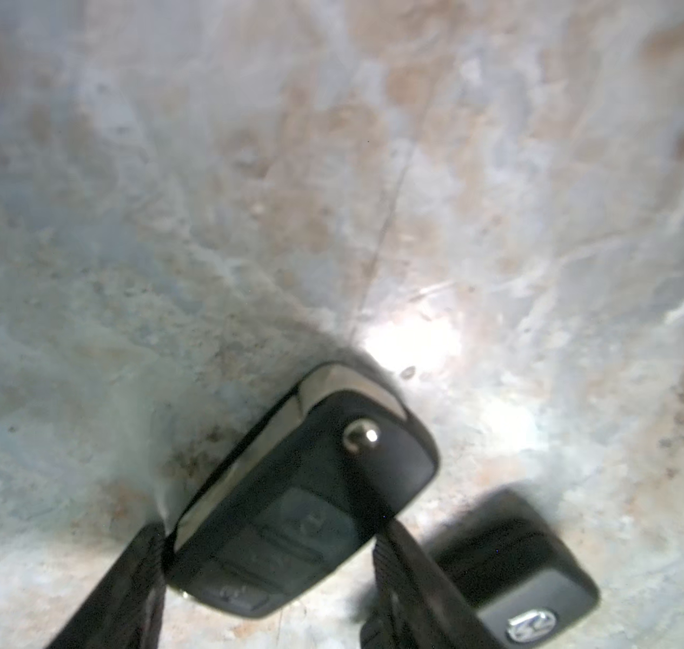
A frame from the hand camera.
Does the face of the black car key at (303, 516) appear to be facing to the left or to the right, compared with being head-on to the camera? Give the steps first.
Normal (right, down, forward): [0.21, 0.41, -0.89]
Result: To the right
